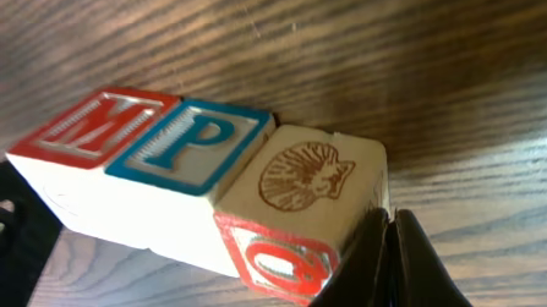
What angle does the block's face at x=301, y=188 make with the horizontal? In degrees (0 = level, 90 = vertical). 89 degrees
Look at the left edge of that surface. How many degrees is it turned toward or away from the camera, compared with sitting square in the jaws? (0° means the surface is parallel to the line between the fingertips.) 2 degrees away
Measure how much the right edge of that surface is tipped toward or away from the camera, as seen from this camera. 13 degrees toward
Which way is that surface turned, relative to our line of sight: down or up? up
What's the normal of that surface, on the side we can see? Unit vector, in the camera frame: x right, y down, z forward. x=-0.20, y=-0.71, z=-0.68
